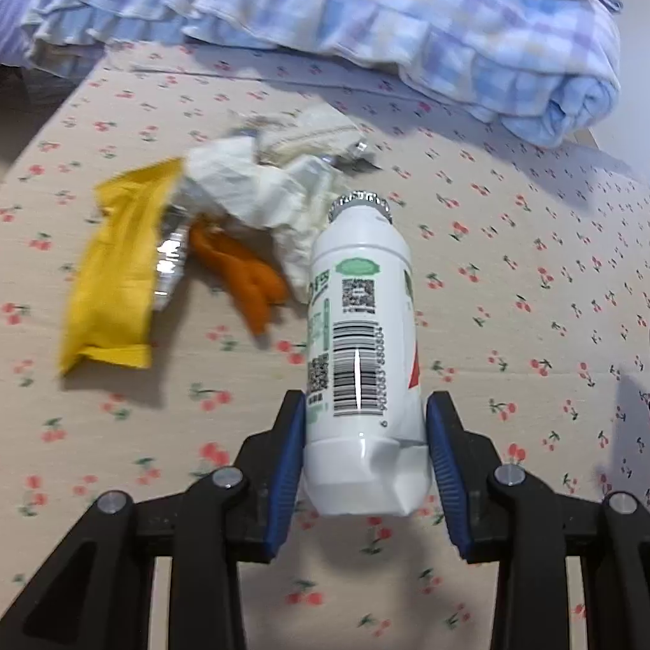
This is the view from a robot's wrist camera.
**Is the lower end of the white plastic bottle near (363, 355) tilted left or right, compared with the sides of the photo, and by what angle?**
Right by 2 deg.

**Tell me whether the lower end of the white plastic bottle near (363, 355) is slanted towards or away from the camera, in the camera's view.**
Towards.

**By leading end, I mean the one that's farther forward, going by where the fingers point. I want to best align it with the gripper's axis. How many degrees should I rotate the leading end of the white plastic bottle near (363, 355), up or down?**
Turn it down by 47 deg.

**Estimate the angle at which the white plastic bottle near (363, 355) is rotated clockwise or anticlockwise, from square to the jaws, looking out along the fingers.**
Anticlockwise by 3 deg.

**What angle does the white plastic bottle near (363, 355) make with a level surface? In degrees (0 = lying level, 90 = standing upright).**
3 deg.

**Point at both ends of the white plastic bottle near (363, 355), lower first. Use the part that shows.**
(370, 518) and (357, 190)

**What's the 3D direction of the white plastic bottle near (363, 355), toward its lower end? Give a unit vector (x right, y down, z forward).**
(-0.01, 0.90, -0.43)

